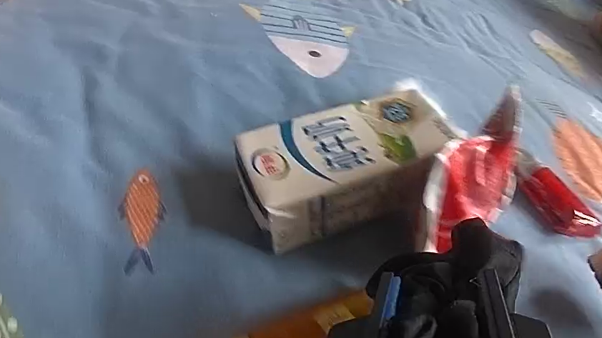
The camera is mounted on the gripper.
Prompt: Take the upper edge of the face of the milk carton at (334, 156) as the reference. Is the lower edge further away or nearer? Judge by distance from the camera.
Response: Nearer.

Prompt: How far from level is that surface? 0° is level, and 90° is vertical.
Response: 15 degrees.

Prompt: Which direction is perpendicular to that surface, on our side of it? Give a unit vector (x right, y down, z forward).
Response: (-0.01, -0.67, -0.74)

